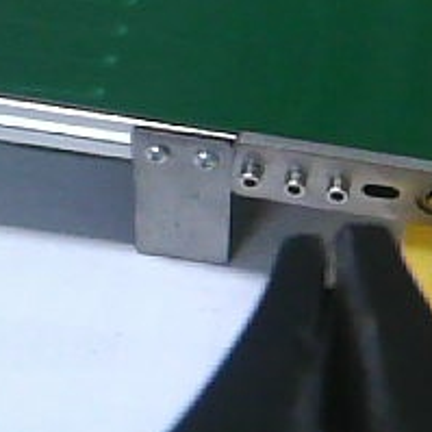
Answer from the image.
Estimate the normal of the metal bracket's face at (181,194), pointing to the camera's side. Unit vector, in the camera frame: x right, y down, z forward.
(-0.19, 0.79, -0.59)
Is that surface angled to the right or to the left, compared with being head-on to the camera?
Left.
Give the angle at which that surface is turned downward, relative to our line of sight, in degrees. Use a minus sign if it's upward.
52
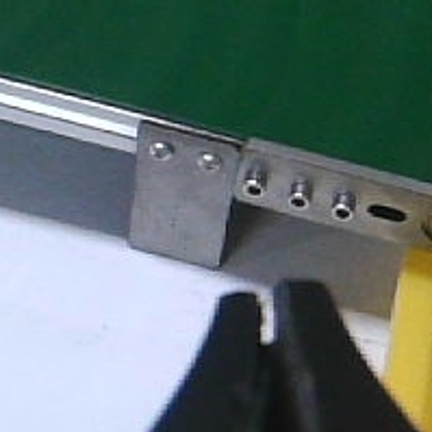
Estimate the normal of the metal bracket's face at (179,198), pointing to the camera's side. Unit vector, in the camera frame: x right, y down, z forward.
(-0.25, 0.77, -0.58)
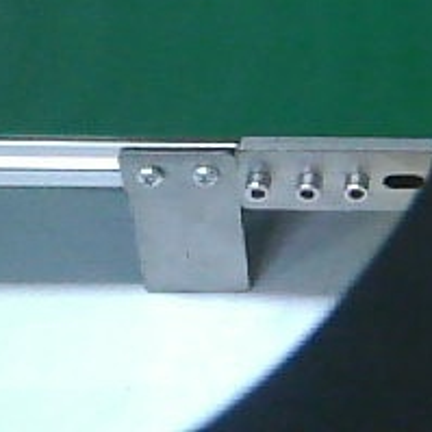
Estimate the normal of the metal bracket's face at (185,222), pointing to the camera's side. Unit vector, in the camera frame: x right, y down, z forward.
(-0.15, 0.80, -0.59)
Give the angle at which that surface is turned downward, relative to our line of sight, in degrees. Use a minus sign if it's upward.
54
